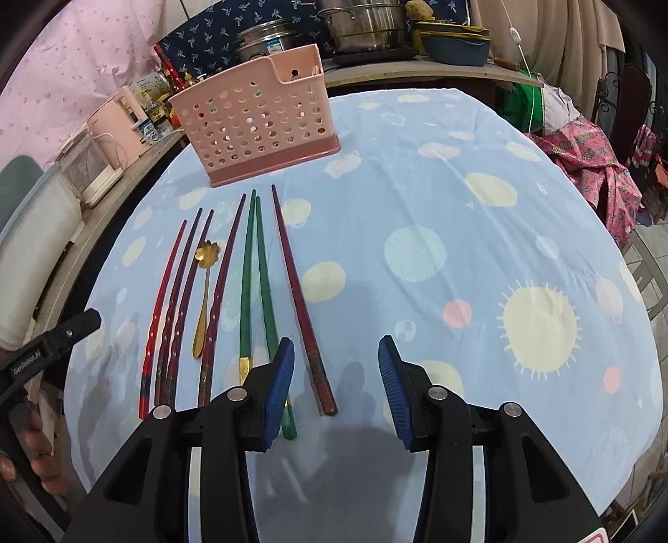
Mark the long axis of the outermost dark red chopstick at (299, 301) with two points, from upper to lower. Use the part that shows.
(273, 184) and (330, 416)
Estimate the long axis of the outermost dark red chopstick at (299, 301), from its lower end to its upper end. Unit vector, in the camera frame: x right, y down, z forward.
x=-0.27, y=-0.74, z=0.62
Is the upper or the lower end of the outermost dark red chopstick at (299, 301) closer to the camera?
Lower
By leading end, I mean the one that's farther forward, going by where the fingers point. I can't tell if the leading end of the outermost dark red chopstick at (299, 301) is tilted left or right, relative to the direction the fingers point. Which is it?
Left
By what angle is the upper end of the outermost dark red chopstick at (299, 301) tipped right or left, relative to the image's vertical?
Left by 14 degrees
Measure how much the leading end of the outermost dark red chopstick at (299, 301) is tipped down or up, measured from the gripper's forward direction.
Up by 37 degrees
